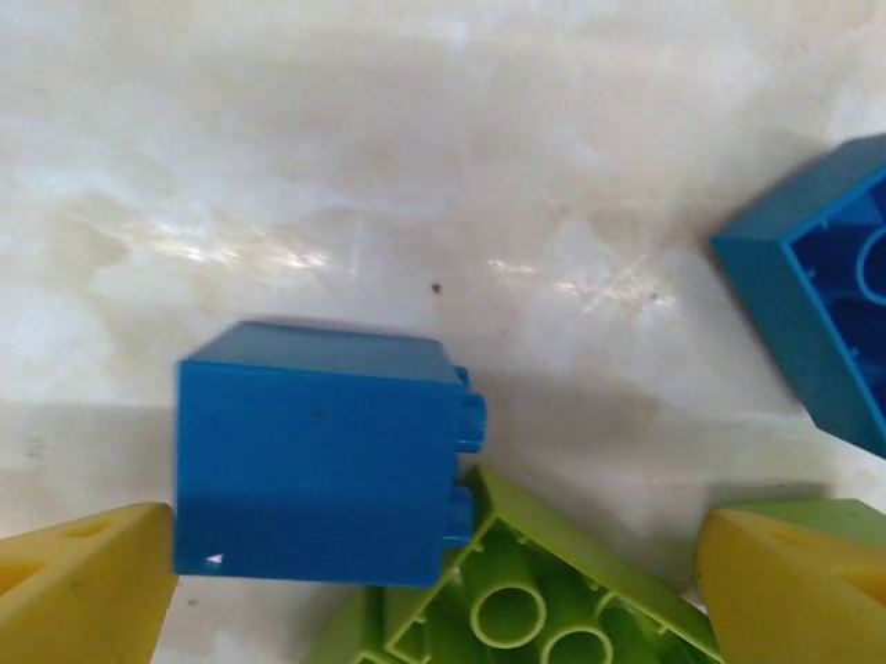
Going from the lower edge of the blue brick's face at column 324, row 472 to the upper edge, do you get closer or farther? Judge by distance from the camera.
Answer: Closer
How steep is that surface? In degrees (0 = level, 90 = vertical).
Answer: 1 degree
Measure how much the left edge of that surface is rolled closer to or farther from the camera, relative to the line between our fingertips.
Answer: 6 degrees closer to the camera
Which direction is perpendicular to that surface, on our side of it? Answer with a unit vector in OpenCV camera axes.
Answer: [0.12, 0.19, -0.97]
